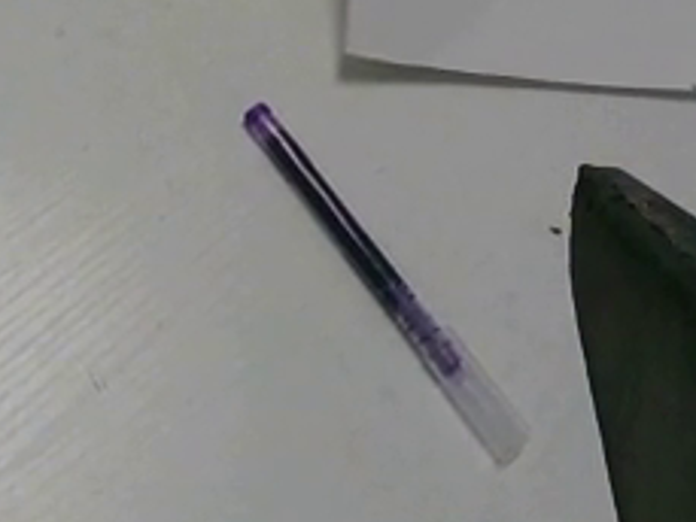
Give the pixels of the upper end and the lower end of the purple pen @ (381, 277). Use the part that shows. (251, 109) and (519, 454)
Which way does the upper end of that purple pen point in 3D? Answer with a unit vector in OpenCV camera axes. x=-0.61, y=-0.79, z=0.07
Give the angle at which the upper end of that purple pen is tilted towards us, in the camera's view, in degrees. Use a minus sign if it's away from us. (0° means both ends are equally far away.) -2
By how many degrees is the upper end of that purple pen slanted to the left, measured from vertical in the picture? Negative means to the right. 38
